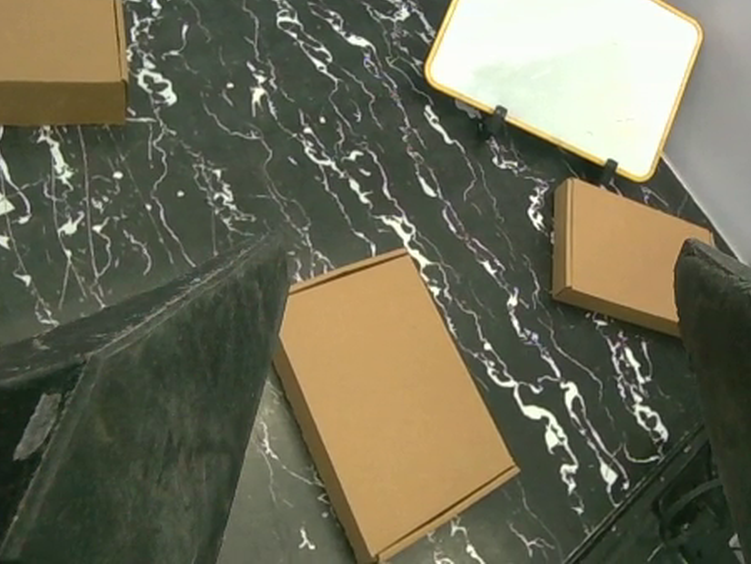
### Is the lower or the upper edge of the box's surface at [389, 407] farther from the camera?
the upper edge

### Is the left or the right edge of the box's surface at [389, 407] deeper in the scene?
the right edge

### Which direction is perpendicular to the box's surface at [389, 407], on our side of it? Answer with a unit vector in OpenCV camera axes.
(0.31, -0.38, -0.87)

